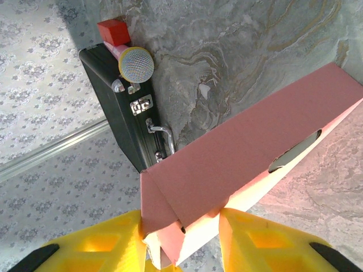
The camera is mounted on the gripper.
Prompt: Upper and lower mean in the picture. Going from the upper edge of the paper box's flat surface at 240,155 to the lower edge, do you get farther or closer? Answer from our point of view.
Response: closer

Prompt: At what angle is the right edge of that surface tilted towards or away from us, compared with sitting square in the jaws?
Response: 5 deg away from us

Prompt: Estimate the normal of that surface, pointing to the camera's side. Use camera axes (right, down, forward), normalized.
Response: (0.06, -0.51, -0.86)

